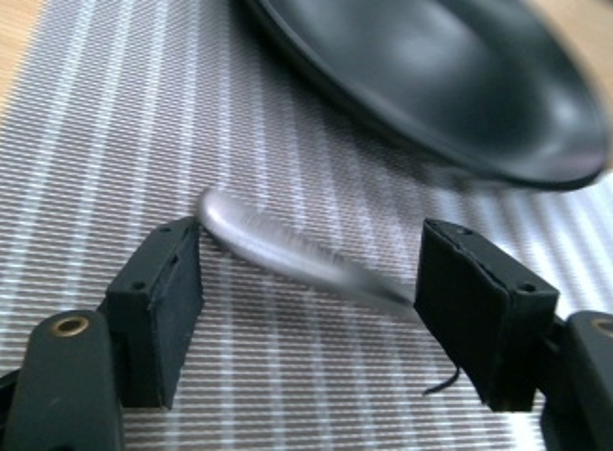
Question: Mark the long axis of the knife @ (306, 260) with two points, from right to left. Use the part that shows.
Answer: (424, 313) and (194, 209)

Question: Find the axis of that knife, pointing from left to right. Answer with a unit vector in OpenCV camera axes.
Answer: (0.87, 0.42, 0.26)

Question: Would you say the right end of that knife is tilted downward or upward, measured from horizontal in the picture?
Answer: down

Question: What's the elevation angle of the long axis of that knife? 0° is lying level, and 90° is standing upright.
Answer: 2 degrees

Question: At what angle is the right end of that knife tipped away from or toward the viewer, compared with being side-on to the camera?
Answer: 19 degrees away

